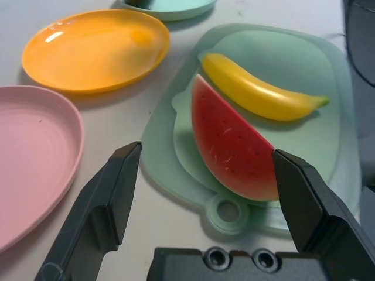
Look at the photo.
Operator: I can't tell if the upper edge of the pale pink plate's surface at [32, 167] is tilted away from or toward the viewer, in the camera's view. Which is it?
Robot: away from the viewer
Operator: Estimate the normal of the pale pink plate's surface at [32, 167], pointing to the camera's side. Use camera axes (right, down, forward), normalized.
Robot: x=-0.05, y=-0.58, z=-0.81
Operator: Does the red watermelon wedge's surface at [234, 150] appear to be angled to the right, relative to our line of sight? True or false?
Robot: false
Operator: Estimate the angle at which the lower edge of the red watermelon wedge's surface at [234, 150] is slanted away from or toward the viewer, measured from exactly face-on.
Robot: away from the viewer by 9 degrees
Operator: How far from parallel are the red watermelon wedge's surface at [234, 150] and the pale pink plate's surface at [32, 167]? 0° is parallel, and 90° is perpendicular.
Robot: 62 degrees
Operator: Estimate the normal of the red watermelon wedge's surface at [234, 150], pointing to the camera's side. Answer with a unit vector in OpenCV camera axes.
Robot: x=-0.80, y=0.09, z=-0.60
